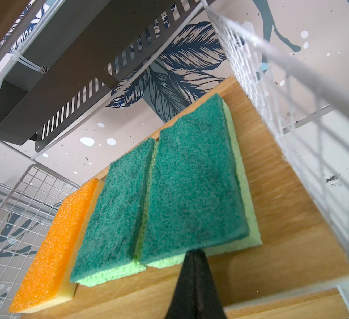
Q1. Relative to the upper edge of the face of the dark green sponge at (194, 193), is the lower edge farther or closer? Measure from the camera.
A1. Closer.

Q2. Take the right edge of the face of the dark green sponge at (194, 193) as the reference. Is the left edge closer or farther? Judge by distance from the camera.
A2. Farther.

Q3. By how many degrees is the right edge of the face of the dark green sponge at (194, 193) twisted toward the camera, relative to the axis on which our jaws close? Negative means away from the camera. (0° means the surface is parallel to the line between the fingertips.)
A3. 33

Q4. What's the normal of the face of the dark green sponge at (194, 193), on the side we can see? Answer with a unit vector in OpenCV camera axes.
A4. (-0.61, -0.54, -0.58)

